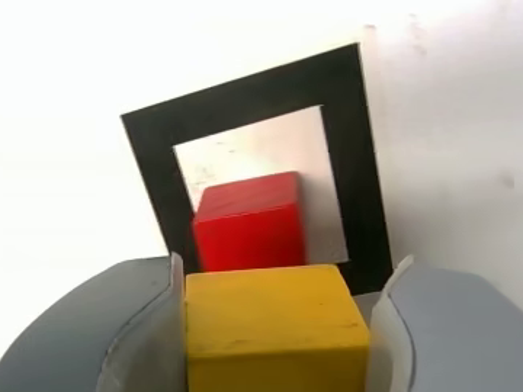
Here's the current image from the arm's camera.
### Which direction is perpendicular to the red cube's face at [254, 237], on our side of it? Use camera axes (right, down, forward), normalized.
[-0.06, 0.27, -0.96]

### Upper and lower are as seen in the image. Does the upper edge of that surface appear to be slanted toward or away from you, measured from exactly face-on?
Toward me.

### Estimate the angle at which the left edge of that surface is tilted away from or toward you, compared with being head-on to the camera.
4° away from me.

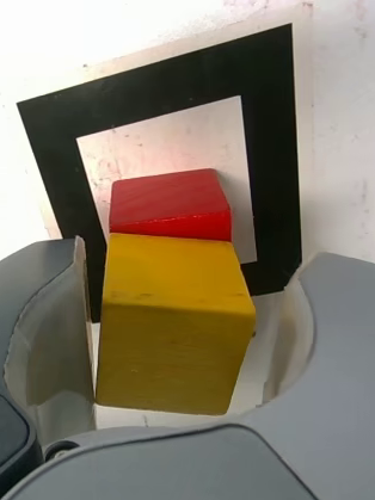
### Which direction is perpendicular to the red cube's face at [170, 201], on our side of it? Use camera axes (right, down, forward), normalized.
[-0.06, -0.86, -0.50]

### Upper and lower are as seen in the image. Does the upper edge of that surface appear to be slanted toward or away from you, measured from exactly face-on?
Away from me.

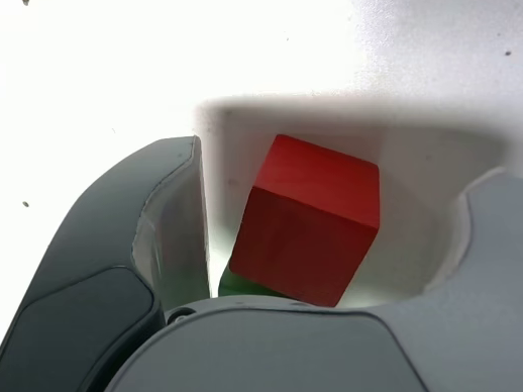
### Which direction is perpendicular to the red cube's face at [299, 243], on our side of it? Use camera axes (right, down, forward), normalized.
[-0.22, 0.46, -0.86]

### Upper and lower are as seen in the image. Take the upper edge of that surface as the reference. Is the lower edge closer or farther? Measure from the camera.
Farther.

